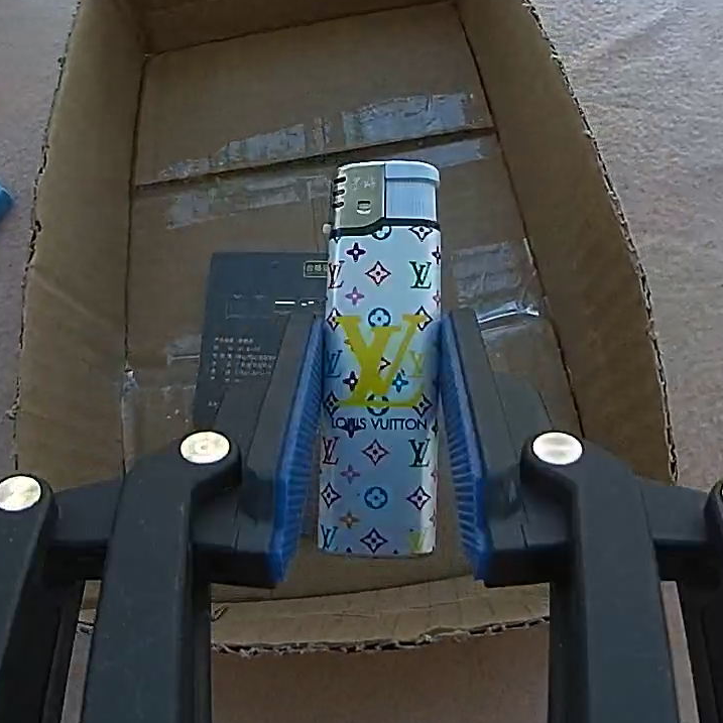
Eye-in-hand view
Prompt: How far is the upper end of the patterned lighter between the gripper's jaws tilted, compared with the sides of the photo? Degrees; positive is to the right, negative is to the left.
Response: 1

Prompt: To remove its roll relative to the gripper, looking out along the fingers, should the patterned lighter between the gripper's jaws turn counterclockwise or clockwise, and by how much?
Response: turn it 2 degrees CCW

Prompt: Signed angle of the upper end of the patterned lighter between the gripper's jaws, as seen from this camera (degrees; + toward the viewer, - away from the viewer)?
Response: -5

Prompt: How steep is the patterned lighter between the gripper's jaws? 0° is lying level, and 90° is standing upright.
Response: 10 degrees

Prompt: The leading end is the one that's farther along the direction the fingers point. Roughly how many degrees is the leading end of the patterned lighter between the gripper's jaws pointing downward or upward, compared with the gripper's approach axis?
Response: 53 degrees up

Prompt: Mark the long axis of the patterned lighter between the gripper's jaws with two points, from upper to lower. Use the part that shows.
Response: (388, 160) and (378, 556)

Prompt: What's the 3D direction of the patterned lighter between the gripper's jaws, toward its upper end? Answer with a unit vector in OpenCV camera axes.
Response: x=0.03, y=-1.00, z=0.07

